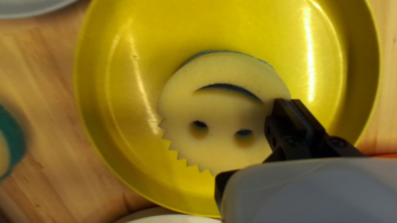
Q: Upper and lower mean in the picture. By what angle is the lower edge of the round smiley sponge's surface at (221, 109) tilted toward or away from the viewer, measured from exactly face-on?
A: 26 degrees away from the viewer
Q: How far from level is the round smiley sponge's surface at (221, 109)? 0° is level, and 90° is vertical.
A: 7 degrees
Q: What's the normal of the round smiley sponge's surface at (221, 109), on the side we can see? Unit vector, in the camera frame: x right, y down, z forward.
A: (-0.08, 0.45, -0.89)
